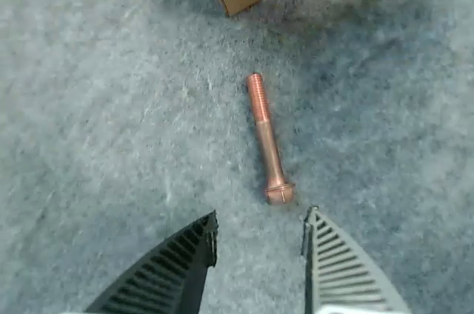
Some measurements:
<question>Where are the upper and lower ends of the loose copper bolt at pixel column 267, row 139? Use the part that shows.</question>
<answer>column 252, row 73 and column 281, row 203</answer>
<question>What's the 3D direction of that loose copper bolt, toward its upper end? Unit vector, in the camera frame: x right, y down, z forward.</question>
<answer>(-0.21, -0.97, 0.12)</answer>
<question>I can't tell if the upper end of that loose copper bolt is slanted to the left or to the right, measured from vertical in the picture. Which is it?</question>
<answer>left</answer>
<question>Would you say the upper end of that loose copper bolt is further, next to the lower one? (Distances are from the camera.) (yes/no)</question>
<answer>yes</answer>
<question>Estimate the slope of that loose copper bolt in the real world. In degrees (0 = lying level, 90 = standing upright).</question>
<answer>3°</answer>
